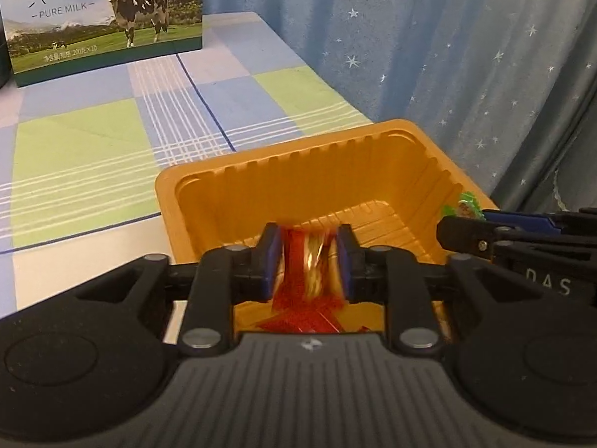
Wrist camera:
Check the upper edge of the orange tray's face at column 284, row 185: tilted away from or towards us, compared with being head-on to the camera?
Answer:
towards
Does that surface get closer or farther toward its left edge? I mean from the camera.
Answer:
closer
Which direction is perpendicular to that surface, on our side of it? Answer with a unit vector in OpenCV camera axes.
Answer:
x=0.45, y=0.54, z=-0.71
